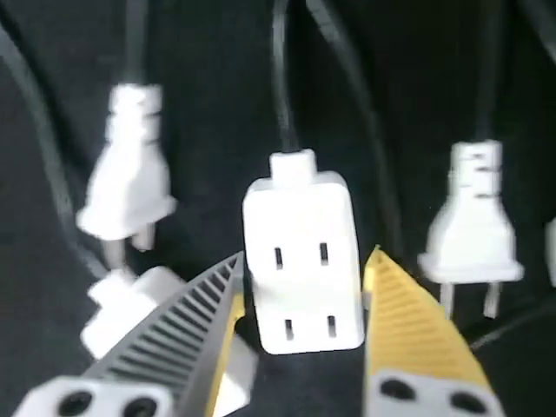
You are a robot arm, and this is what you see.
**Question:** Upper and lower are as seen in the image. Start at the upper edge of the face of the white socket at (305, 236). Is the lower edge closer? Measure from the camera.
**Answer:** no

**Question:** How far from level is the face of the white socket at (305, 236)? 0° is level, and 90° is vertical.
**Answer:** 9 deg

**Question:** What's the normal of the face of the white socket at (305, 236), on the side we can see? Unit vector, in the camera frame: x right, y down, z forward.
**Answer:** [-0.05, 0.13, -0.99]

